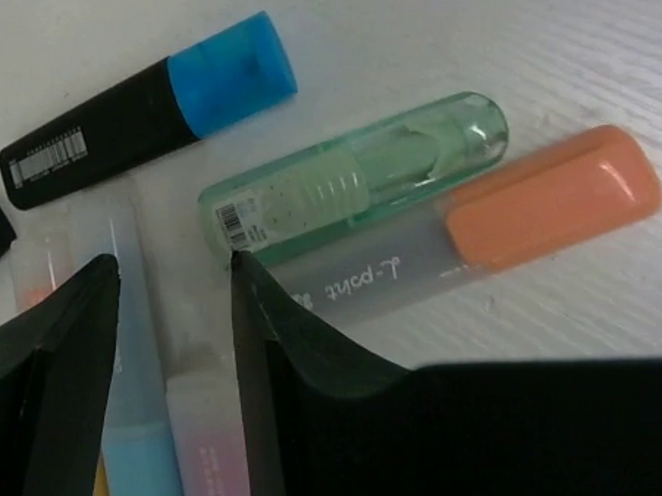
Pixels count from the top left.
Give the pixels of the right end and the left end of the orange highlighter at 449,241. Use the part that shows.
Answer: 653,169 and 283,299
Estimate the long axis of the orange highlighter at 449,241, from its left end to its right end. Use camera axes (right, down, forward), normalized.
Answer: x=0.87, y=-0.35, z=-0.35
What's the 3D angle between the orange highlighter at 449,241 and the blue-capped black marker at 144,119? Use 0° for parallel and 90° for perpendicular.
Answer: 8 degrees
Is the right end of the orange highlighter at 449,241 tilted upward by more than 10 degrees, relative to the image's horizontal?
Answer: yes
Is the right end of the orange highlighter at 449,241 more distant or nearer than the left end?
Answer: nearer
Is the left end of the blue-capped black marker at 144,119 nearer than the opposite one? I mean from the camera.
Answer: no
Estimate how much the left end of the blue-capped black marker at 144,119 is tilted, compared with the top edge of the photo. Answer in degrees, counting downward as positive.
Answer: 26
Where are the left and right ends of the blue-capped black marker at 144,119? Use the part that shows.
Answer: 3,187 and 284,52
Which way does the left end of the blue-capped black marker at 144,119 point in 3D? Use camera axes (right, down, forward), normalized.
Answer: x=-0.92, y=0.31, z=0.23
